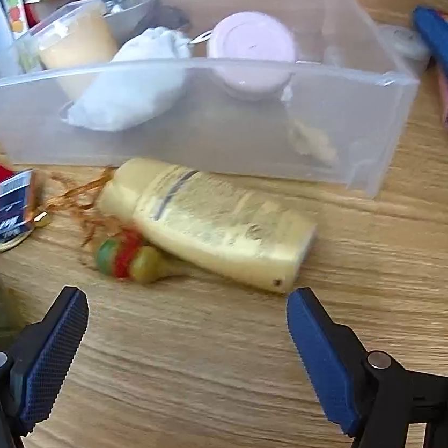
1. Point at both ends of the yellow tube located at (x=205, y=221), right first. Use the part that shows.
(x=302, y=265) and (x=108, y=176)
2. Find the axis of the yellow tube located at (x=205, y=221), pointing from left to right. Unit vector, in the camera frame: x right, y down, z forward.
(0.87, 0.39, -0.30)
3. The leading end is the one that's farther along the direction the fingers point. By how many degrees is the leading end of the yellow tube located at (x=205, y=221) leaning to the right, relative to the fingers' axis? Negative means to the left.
-59
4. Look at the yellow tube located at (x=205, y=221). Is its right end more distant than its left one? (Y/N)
N
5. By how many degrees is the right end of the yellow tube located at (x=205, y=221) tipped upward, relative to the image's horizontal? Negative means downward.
-24
